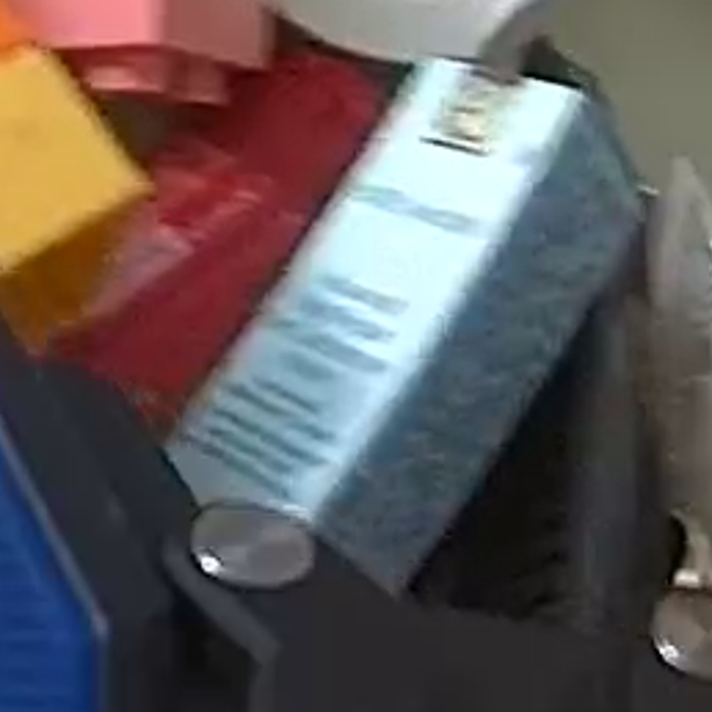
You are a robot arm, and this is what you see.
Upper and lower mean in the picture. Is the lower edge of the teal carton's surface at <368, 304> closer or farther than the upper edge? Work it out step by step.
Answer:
Normal (right, down, forward): x=-0.42, y=-0.50, z=-0.76
Result: Closer.
